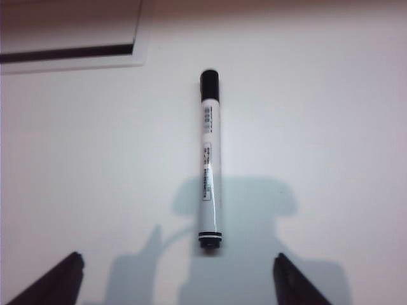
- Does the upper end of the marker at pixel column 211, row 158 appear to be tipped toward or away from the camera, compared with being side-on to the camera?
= away from the camera
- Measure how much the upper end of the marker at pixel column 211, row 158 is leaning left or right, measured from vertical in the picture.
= 0 degrees
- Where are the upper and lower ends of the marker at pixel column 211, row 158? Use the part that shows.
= column 211, row 70 and column 210, row 248
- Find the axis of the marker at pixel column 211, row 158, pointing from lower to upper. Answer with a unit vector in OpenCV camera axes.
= (0.01, -0.91, 0.41)
